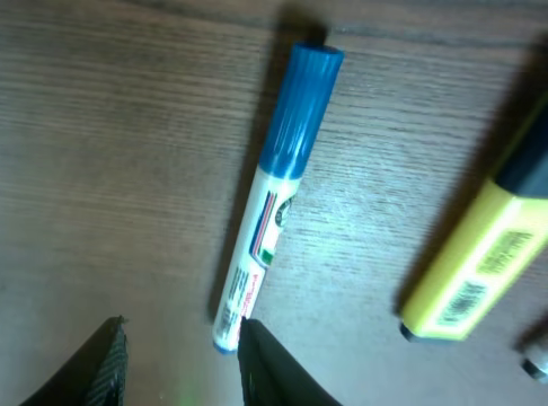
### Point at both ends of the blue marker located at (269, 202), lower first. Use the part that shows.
(219, 351) and (320, 45)

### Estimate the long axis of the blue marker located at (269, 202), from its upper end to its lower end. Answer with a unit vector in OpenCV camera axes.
(-0.27, 0.81, 0.52)

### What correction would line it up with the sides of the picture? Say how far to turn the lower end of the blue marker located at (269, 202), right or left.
Turn it right by 18 degrees

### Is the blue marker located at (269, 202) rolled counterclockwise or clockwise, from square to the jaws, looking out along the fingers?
Clockwise

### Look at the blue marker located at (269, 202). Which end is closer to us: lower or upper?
Upper

